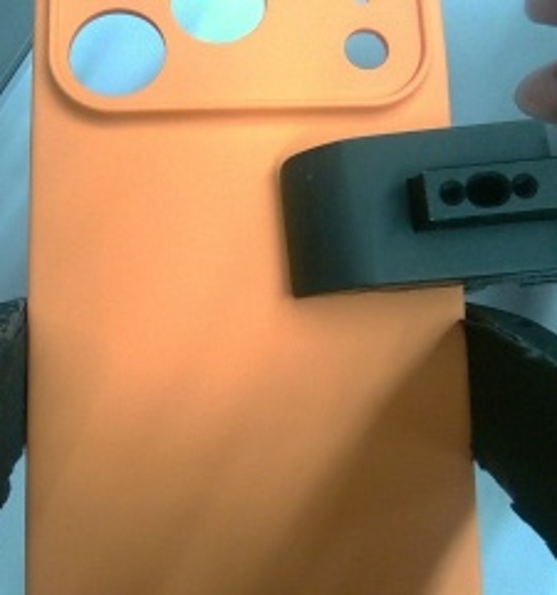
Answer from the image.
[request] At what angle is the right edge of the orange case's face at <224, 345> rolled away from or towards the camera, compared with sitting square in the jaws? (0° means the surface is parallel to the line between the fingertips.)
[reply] 0 degrees.
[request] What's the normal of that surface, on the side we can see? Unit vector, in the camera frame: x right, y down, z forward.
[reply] x=0.15, y=-0.06, z=-0.99
